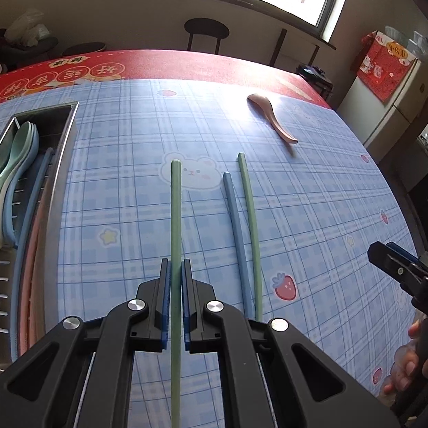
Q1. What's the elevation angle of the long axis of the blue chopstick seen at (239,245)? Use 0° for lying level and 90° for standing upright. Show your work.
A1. Ends: upper (225,172); lower (249,318)
Axis, lower to upper (right, down, forward): [-0.13, -0.88, 0.45]
Up: [0.28, -0.49, -0.83]
Result: 1°.

